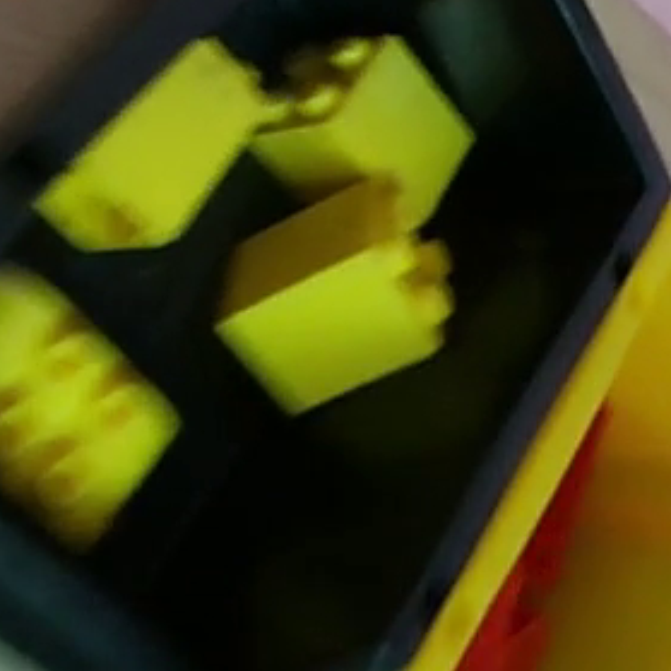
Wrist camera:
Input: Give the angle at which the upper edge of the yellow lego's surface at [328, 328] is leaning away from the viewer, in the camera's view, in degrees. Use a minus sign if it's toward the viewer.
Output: -35
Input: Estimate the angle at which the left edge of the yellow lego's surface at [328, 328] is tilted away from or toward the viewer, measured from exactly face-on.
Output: away by 2 deg
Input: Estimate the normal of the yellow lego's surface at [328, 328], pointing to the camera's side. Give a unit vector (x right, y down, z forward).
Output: x=-0.02, y=0.58, z=-0.81
